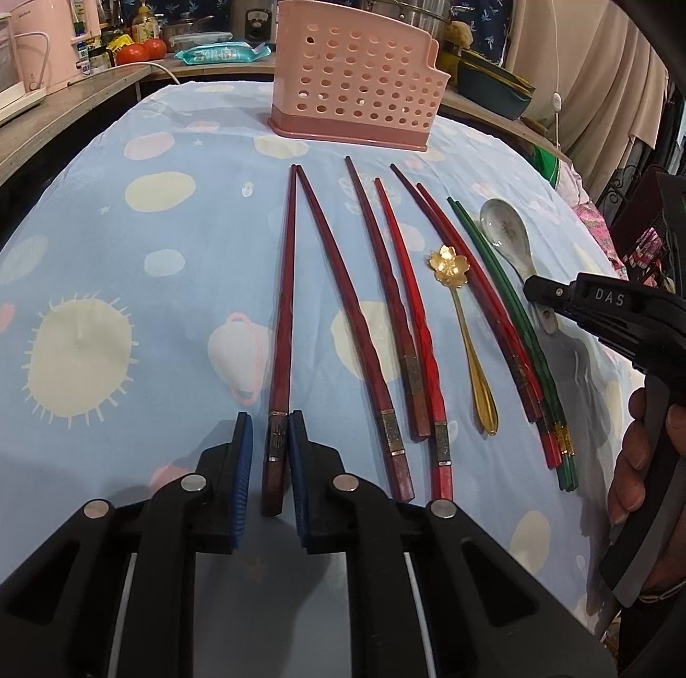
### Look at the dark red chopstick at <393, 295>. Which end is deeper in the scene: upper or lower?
The upper end

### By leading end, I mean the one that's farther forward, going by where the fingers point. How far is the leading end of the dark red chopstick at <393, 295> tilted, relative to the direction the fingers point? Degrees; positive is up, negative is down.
43

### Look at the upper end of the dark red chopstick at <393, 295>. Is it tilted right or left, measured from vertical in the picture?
Left

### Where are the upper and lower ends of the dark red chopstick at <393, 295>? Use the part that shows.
<345, 156> and <422, 439>

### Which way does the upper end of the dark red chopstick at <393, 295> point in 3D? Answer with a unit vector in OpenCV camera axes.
x=-0.11, y=-0.85, z=0.51

